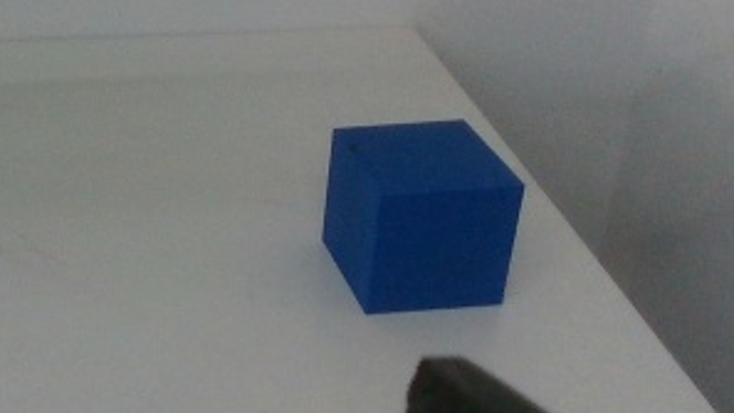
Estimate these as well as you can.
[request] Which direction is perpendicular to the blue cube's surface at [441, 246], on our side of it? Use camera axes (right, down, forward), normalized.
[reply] [0.32, 0.52, -0.79]
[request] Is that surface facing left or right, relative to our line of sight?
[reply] Right
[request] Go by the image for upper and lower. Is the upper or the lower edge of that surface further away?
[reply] The lower edge
